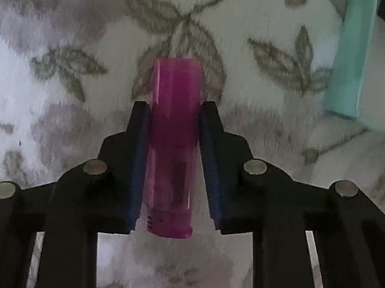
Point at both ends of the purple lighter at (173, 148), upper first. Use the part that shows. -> (178, 57) and (168, 238)
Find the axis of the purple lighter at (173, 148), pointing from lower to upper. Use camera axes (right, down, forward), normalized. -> (0.05, -0.98, -0.17)
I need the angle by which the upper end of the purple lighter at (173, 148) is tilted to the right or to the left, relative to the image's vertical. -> to the right by 3 degrees
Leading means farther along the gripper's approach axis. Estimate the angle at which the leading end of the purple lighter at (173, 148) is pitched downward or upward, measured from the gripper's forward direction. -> upward by 64 degrees
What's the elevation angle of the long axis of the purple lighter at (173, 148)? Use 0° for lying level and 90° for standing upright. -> 4 degrees
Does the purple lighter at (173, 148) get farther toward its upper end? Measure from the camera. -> no
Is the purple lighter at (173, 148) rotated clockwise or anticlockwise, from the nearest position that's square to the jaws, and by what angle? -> clockwise by 3 degrees
